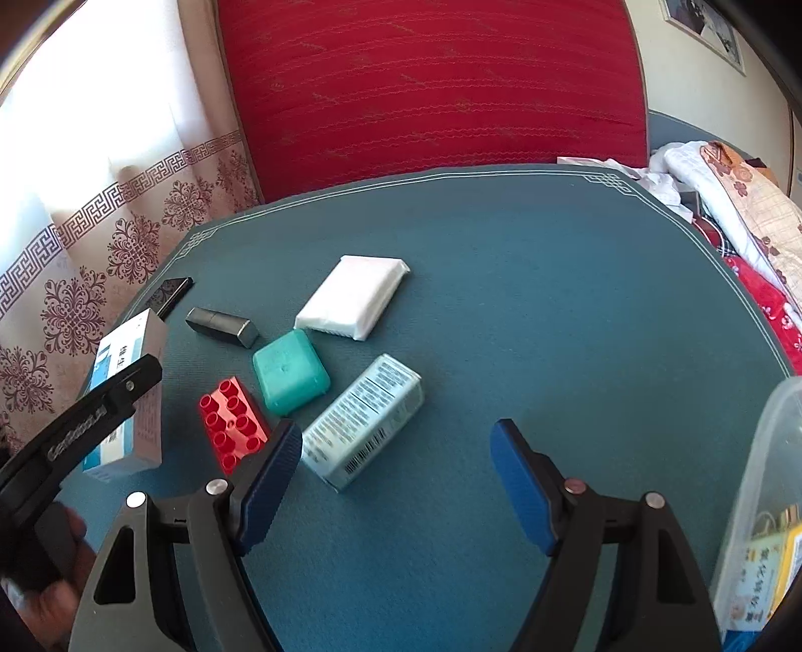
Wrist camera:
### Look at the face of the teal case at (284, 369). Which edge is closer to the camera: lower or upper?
the lower edge

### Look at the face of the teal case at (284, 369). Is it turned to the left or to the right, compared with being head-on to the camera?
to the left

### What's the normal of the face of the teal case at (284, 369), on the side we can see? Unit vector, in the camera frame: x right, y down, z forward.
[-0.15, -0.66, -0.74]

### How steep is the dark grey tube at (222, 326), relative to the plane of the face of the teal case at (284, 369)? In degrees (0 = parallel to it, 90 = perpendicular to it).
0°

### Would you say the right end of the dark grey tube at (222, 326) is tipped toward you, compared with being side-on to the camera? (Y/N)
Y

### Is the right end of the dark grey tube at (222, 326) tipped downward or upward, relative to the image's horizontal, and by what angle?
downward by 18°

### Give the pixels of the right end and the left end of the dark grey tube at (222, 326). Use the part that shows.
(258, 338) and (186, 315)

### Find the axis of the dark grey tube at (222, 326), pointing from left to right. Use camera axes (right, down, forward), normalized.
[0.92, 0.19, -0.35]

